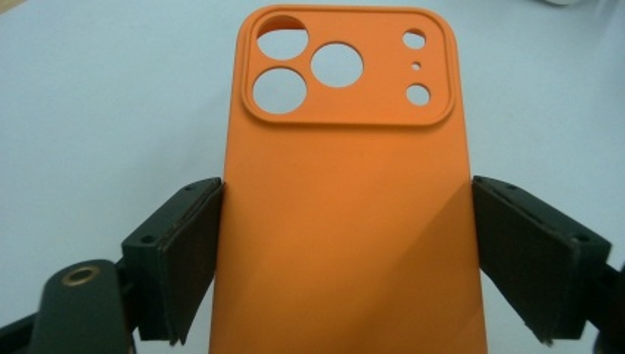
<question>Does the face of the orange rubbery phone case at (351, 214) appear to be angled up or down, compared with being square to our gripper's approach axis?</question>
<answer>up</answer>
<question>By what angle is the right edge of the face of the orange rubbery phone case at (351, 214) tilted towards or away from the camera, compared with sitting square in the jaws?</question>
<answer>0°</answer>
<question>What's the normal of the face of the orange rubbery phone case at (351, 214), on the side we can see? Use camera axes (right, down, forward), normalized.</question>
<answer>(0.00, -0.25, -0.97)</answer>
